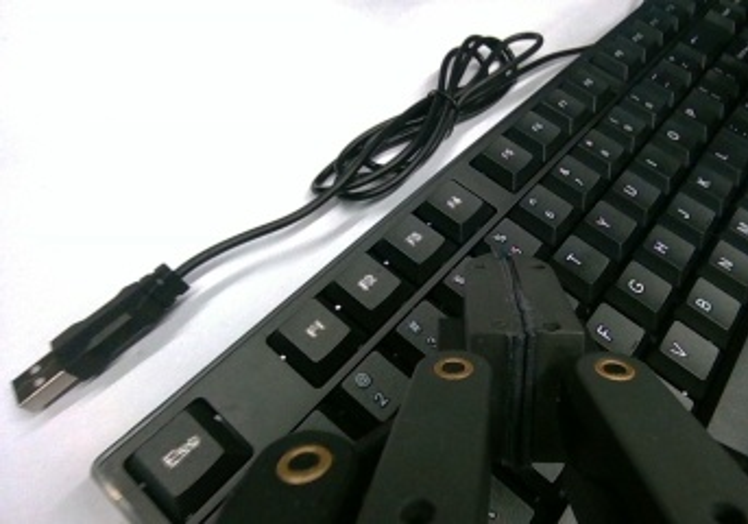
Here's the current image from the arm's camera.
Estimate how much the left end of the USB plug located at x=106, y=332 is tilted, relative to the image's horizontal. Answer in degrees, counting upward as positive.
-39
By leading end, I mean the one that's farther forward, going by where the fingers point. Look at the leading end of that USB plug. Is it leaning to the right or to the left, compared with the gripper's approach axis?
right
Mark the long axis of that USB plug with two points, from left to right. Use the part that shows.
x=19, y=403 and x=176, y=274
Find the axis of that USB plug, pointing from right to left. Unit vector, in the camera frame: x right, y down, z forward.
(-0.68, 0.69, -0.27)
